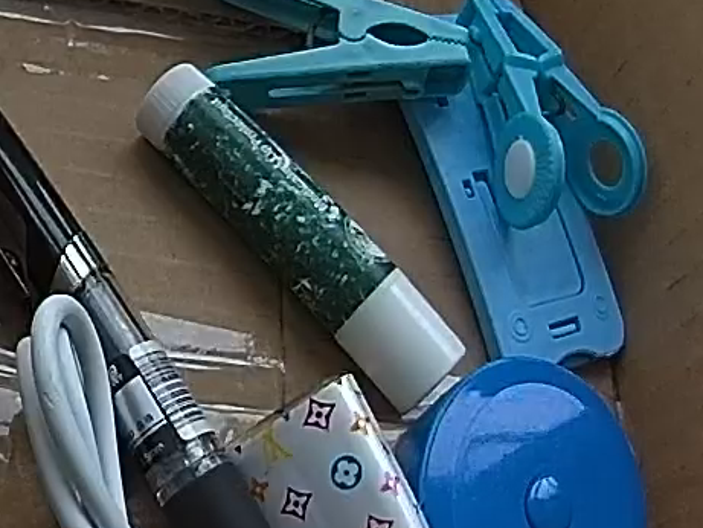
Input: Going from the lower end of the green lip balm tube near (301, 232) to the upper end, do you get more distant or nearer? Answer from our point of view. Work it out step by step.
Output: Ends: upper (154, 84); lower (436, 389)
Axis, lower to upper (right, down, forward): (-0.70, -0.71, 0.10)
Result: More distant
